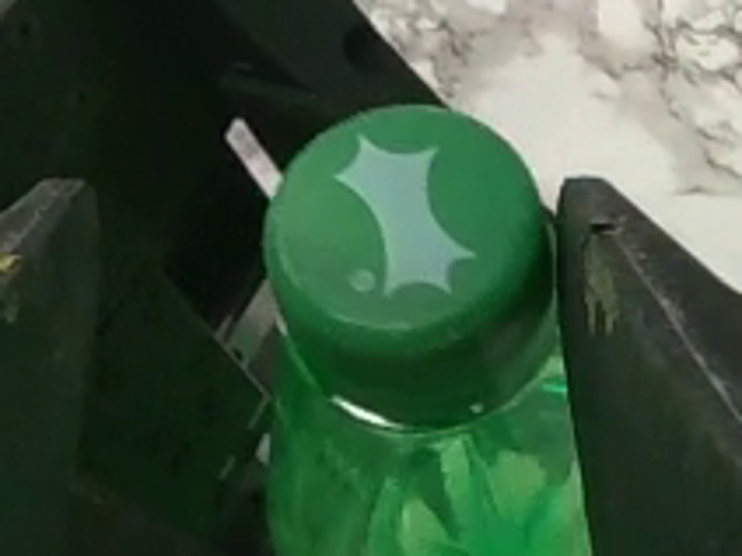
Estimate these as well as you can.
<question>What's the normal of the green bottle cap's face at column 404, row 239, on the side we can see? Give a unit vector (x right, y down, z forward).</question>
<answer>x=-0.24, y=-0.42, z=-0.87</answer>
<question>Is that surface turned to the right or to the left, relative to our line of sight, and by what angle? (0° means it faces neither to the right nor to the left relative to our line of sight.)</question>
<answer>left by 14 deg</answer>
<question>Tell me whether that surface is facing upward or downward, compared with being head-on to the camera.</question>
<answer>up</answer>
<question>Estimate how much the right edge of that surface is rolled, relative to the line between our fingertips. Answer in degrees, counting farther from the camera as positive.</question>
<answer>-13</answer>
